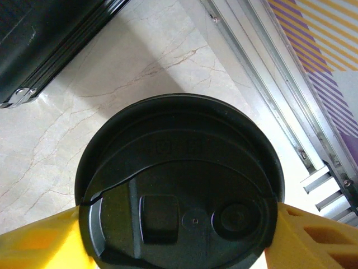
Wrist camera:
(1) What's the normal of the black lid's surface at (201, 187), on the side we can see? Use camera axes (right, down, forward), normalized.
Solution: (-0.01, 0.20, -0.98)
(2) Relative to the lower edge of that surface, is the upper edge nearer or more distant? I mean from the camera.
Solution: nearer
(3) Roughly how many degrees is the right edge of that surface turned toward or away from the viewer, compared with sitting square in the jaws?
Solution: 0 deg
